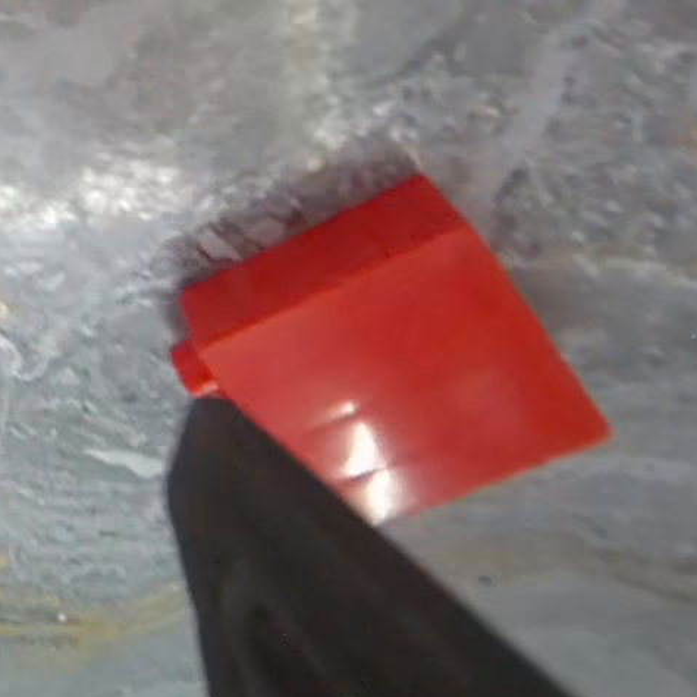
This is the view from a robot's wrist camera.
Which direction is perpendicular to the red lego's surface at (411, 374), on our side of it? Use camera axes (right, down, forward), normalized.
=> (0.21, 0.47, -0.86)
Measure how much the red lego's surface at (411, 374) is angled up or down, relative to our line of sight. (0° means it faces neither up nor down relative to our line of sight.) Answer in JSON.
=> {"direction": "down", "degrees": 30}
